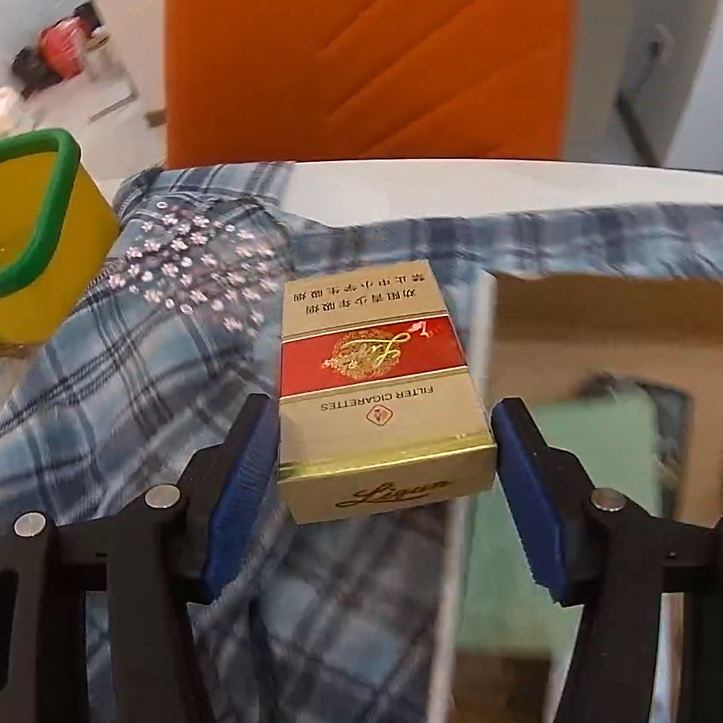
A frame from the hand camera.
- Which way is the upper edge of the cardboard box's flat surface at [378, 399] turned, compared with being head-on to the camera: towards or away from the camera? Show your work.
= Normal (right, down, forward): x=-0.15, y=-0.54, z=-0.83
Result: Away
